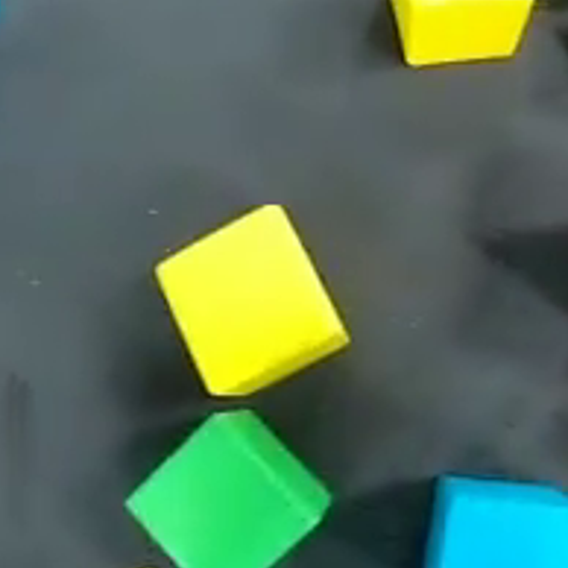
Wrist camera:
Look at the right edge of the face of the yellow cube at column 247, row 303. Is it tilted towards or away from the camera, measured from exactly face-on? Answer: Towards the camera.
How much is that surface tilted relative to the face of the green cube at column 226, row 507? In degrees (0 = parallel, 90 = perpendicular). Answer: 2 degrees.
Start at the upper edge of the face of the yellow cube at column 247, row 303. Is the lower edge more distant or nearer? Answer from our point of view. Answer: Nearer.
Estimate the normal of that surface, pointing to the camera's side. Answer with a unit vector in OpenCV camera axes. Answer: [-0.18, -0.19, -0.96]
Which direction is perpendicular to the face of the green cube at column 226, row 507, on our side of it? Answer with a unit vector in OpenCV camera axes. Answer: [-0.15, -0.20, -0.97]
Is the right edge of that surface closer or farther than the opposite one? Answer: Closer.
